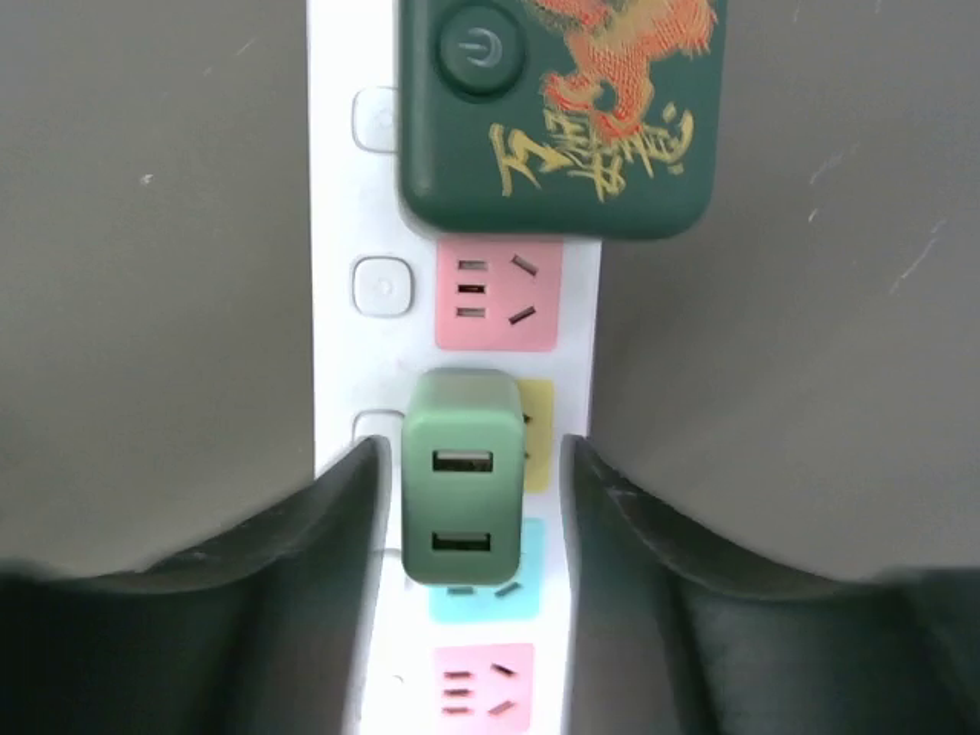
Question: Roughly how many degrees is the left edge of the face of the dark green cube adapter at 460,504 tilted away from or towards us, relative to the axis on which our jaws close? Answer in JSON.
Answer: {"direction": "none", "degrees": 0}

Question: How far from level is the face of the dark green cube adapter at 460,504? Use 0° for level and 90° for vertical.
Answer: 6°

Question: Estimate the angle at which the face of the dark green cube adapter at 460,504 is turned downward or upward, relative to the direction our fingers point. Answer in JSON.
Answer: {"direction": "up", "degrees": 38}

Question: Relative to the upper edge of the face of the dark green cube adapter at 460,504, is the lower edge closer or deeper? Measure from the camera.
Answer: deeper

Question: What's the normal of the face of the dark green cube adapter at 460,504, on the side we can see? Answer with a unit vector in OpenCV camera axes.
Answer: (0.02, 0.20, -0.98)

